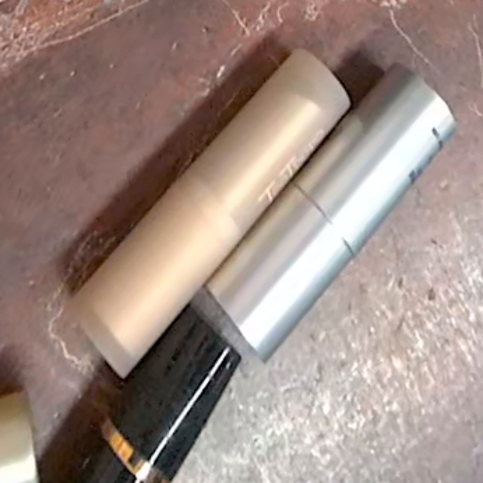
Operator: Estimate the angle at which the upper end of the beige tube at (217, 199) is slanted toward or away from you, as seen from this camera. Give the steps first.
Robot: Ends: upper (329, 71); lower (92, 342)
Axis, lower to upper (right, down, forward): x=0.71, y=-0.70, z=0.08
Result: 5 degrees away from me.
